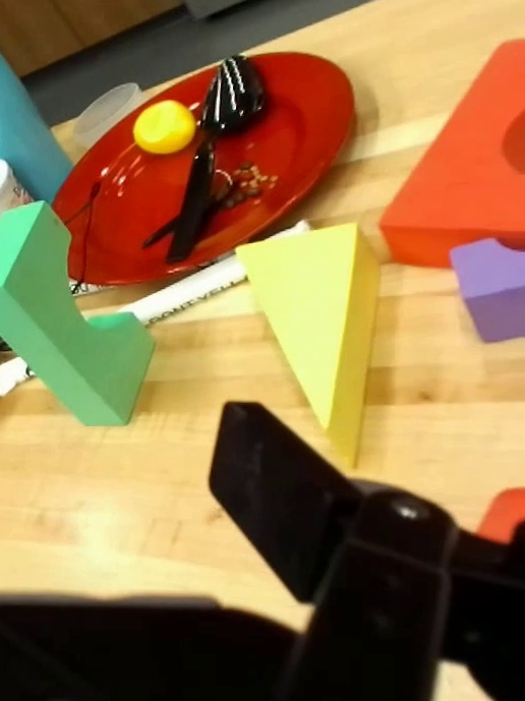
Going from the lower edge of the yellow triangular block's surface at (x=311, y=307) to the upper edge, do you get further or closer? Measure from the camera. further
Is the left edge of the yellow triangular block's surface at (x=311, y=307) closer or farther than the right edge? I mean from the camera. farther
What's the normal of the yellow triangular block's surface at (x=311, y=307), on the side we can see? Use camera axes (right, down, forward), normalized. (-0.40, -0.56, -0.72)
